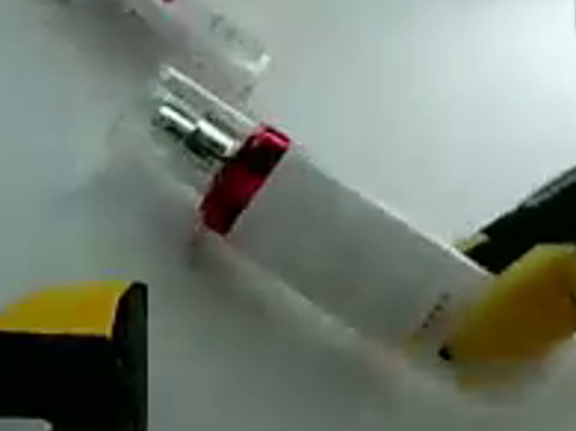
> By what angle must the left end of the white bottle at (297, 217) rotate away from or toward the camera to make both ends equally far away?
turn it away from the camera by 1 degree
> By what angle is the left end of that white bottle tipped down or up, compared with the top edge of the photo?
up by 37 degrees
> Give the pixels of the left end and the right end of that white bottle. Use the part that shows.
(145, 94) and (457, 327)
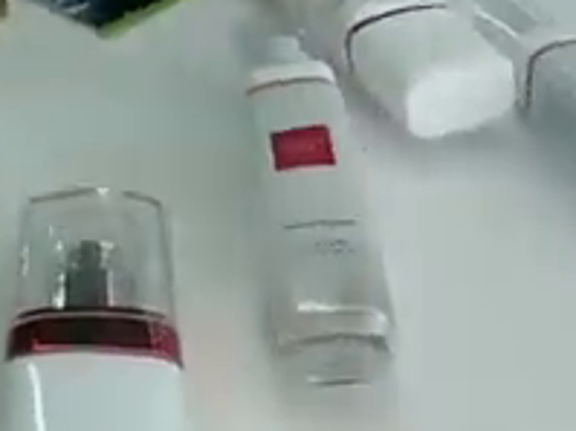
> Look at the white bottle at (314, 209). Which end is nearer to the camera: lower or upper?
lower
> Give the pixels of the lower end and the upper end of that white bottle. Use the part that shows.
(337, 383) and (276, 39)
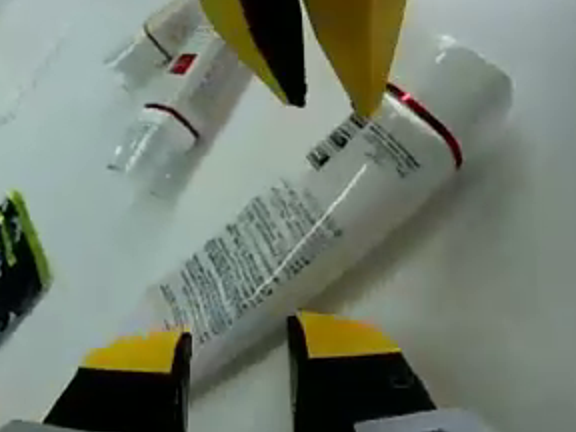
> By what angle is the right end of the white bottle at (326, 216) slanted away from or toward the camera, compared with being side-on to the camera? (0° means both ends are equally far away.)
toward by 6 degrees
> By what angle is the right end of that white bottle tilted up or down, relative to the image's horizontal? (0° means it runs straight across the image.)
up by 40 degrees
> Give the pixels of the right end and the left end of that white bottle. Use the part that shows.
(492, 60) and (142, 352)
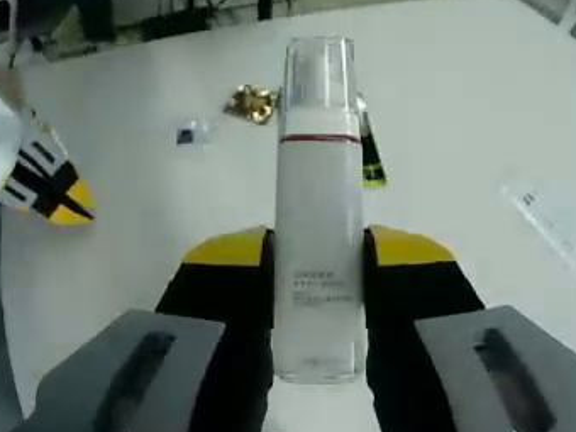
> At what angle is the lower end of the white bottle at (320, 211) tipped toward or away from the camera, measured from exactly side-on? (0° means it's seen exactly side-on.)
toward by 7 degrees
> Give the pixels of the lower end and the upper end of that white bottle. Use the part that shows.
(316, 381) and (324, 37)
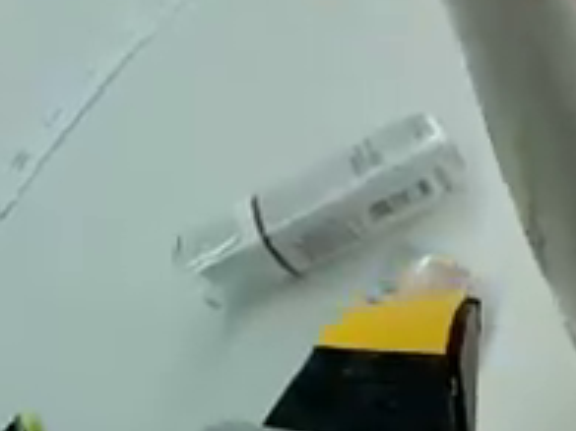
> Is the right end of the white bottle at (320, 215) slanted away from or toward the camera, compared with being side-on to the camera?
toward
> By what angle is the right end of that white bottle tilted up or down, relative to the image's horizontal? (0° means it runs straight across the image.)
up by 27 degrees
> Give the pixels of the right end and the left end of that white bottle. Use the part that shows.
(455, 145) and (185, 281)
